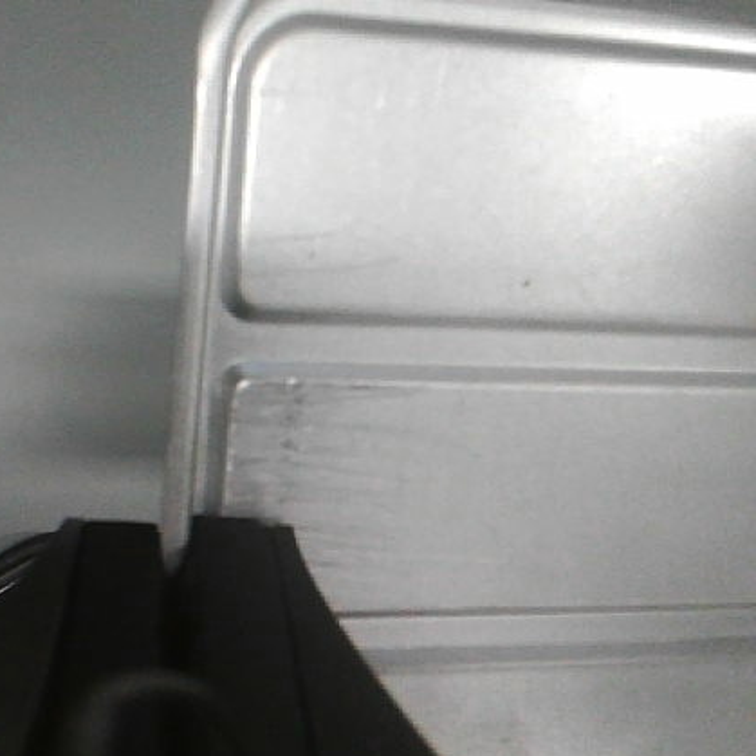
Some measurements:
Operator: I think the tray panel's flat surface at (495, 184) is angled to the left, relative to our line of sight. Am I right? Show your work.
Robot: Normal (right, down, forward): x=0.37, y=0.19, z=-0.91
Result: No
